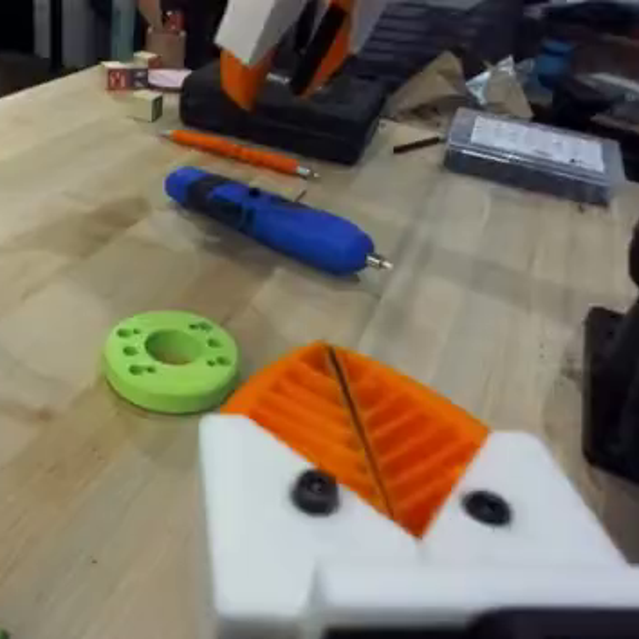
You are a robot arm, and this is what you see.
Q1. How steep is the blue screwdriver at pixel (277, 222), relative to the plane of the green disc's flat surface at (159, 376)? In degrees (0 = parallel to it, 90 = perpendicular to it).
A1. 2 degrees

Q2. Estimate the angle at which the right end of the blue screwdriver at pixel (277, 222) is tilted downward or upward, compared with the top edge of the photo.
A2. 22 degrees down

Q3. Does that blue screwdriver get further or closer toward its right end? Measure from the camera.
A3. closer

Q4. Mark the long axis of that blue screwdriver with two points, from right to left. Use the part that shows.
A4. (390, 268) and (167, 177)

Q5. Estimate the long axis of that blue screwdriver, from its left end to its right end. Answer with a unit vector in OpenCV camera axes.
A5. x=0.85, y=0.42, z=-0.32

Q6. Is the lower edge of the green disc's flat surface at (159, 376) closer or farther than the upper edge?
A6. closer

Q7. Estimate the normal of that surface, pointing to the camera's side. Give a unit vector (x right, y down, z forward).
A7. x=0.23, y=-0.80, z=-0.56

